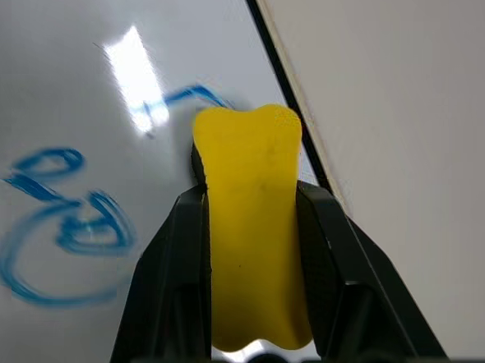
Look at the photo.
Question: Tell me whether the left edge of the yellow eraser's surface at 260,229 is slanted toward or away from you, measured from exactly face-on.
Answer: Toward me.

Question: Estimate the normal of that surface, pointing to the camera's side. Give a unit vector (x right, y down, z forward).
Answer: x=0.12, y=-0.26, z=-0.96

